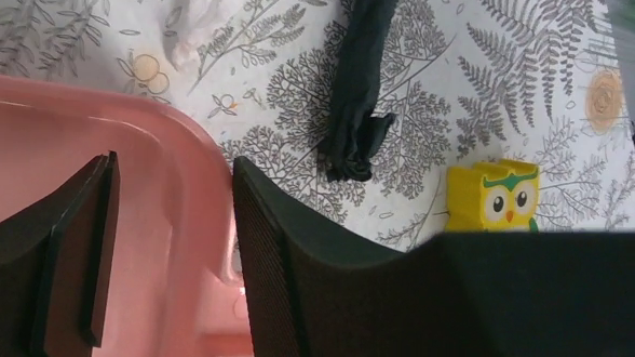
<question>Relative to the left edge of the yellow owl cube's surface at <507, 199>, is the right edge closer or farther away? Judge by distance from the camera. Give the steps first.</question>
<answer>Normal (right, down, forward): (0.62, 0.20, -0.76)
Result: farther away</answer>
